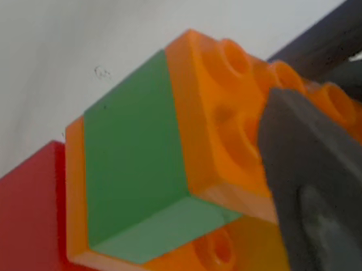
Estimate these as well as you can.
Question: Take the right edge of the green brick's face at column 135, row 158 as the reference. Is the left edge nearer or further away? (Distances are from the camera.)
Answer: further away

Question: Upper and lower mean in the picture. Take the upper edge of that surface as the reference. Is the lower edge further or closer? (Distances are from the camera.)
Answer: closer

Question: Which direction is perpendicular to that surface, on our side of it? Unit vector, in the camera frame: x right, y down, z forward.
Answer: (-0.76, -0.17, -0.62)

